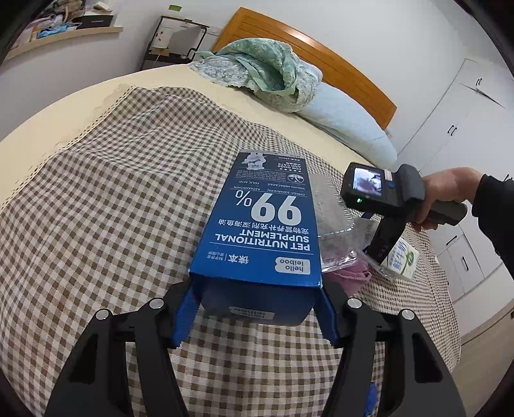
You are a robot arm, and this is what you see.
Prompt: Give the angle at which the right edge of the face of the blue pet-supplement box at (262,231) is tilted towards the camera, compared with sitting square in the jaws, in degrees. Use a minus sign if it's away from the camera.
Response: 0

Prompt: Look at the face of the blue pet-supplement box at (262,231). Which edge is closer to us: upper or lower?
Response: the lower edge

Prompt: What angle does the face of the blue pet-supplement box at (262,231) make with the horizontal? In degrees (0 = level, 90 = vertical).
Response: 25°

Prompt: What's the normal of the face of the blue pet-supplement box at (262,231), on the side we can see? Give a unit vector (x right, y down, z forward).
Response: [0.02, -0.74, -0.67]

